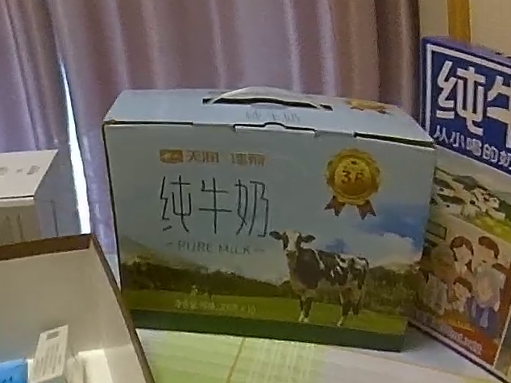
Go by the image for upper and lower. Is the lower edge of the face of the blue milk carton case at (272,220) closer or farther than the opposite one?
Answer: Farther
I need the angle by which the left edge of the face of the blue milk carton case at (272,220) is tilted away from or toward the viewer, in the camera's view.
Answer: 3 degrees toward
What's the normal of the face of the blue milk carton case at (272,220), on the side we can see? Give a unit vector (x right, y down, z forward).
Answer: (0.04, 0.37, -0.93)
